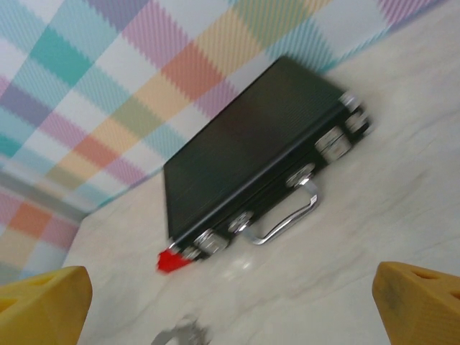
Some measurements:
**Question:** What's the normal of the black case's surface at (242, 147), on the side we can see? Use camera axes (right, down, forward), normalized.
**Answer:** x=-0.63, y=-0.53, z=-0.57

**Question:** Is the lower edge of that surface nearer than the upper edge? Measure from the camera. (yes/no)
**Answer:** yes

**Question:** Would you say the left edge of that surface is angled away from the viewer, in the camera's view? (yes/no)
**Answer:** yes

